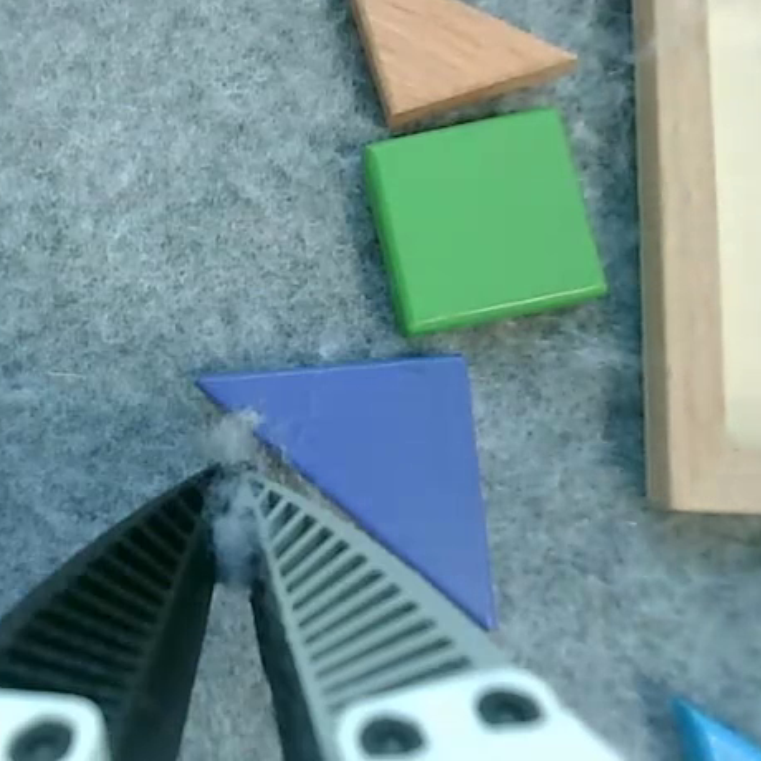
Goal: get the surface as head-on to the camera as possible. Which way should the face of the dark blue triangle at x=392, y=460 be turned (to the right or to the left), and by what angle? turn it 6 deg to the left
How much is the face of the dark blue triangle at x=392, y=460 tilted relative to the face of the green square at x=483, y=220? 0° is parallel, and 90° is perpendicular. 2 deg
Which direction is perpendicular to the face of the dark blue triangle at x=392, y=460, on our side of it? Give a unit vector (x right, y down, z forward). (0.09, -0.12, -0.99)
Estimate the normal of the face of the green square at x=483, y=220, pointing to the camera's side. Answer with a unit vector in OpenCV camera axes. (0.11, -0.11, -0.99)
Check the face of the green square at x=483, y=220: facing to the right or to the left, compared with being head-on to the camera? to the right
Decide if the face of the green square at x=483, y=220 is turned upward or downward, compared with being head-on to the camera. upward
